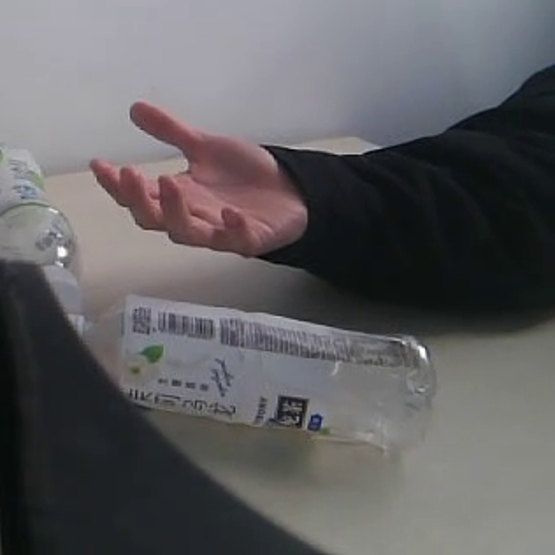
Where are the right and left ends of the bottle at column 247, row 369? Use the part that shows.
column 433, row 406 and column 83, row 336
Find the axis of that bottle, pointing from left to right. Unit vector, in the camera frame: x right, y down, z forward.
(0.96, 0.15, 0.22)
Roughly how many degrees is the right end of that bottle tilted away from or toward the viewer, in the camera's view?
12° away
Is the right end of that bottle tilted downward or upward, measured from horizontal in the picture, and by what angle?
11° down
